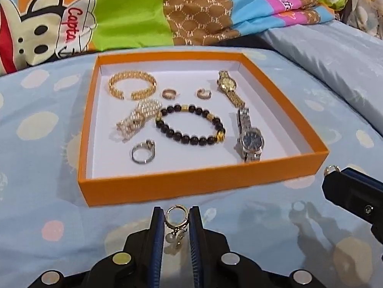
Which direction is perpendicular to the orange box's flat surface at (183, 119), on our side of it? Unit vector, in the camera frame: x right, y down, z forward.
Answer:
x=0.12, y=-0.71, z=-0.70
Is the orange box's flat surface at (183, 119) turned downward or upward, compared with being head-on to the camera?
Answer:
upward
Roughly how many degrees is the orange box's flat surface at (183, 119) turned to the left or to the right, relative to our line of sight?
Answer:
to the right by 8 degrees
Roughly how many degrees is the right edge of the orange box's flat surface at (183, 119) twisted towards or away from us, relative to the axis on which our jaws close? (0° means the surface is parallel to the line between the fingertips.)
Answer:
away from us by 3 degrees
